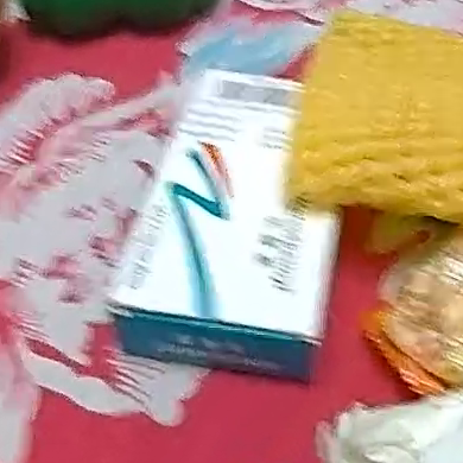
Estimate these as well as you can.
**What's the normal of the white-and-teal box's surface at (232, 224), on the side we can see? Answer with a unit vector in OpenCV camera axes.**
(-0.01, -0.66, -0.75)

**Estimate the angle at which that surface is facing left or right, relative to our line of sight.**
Left by 1°.

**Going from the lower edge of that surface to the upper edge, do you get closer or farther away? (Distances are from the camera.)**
Farther away.

